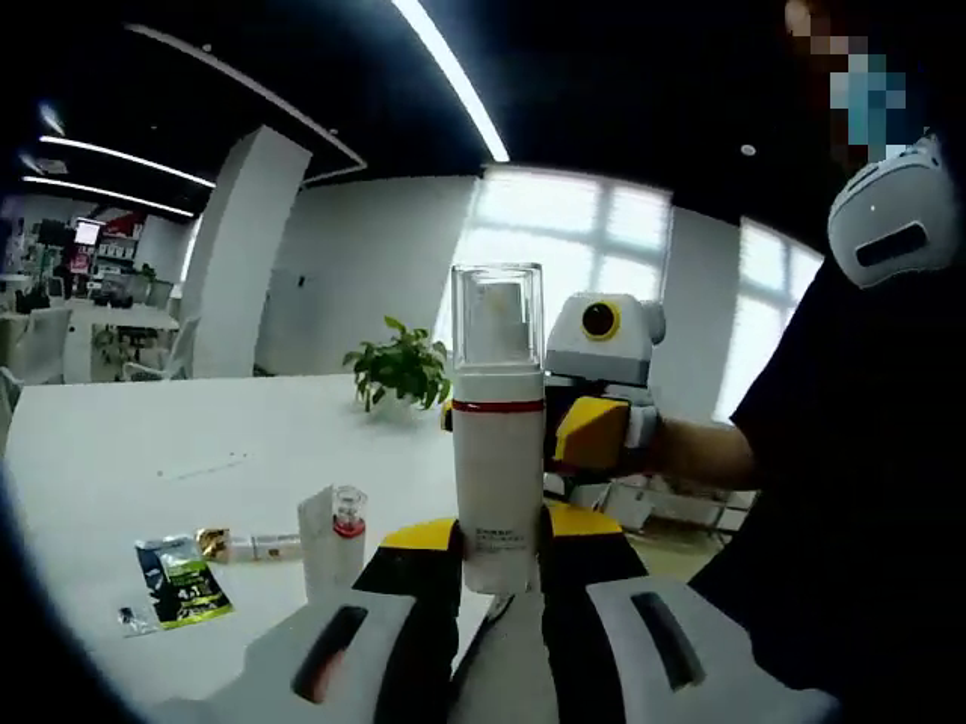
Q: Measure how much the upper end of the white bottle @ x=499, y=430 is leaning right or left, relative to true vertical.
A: left by 16 degrees
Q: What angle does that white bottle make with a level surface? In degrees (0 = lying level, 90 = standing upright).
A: 74 degrees
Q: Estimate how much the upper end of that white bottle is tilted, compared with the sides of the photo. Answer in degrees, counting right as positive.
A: -2
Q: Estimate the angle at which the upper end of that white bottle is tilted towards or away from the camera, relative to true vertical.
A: away by 2 degrees
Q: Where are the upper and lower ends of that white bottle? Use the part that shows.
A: x=493, y=265 and x=504, y=593
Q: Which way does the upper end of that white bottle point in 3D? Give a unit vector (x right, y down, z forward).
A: (-0.04, -1.00, 0.00)
